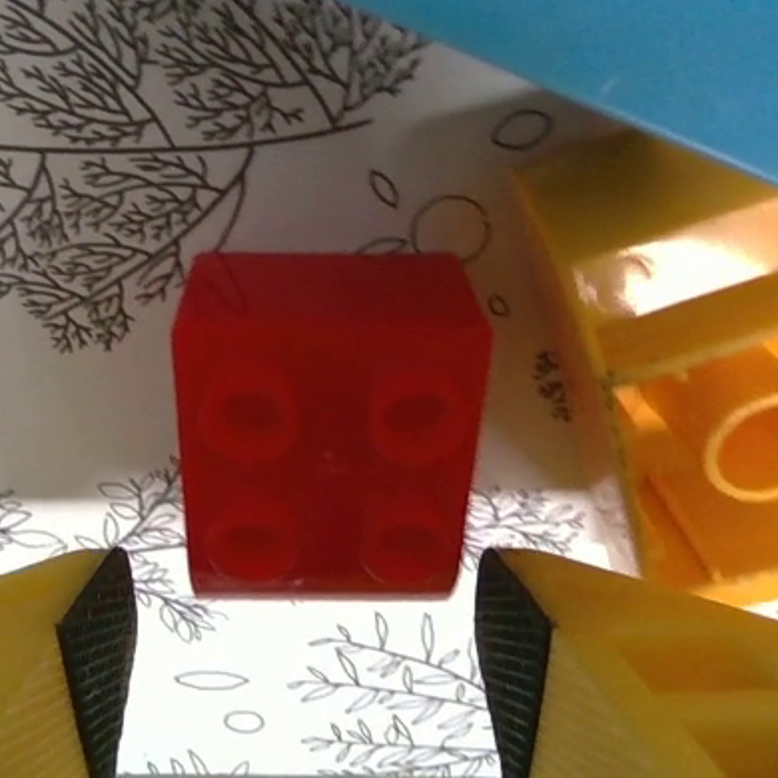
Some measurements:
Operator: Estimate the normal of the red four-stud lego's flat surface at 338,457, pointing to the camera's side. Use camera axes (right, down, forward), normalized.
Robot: [0.12, 0.51, -0.85]
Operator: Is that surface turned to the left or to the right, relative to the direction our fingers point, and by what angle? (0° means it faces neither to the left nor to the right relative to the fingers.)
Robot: right by 1 deg
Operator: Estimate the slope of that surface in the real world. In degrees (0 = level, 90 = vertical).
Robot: 1 deg
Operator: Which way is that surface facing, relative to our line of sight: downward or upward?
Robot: down
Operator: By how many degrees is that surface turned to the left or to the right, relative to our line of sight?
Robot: right by 4 deg
